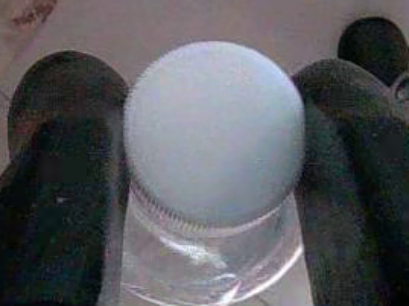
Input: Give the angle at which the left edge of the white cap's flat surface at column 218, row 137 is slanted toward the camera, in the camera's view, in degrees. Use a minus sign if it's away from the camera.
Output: 6
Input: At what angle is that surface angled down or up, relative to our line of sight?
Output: up by 11 degrees
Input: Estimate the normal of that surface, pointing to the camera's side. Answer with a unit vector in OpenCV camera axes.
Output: (0.08, -0.17, -0.98)
